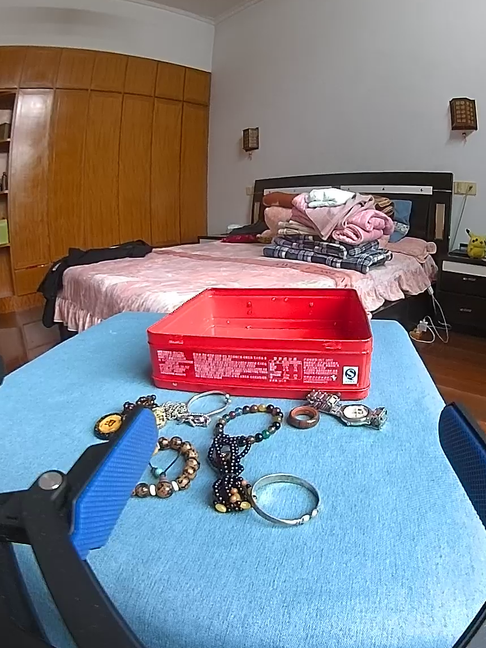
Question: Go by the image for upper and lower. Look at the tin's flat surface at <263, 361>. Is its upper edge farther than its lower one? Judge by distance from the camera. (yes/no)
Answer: no

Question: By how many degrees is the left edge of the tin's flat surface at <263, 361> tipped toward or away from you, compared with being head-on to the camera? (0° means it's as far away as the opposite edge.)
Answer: 11° away from me

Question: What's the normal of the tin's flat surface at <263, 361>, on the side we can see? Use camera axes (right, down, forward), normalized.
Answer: (-0.23, 0.30, -0.93)

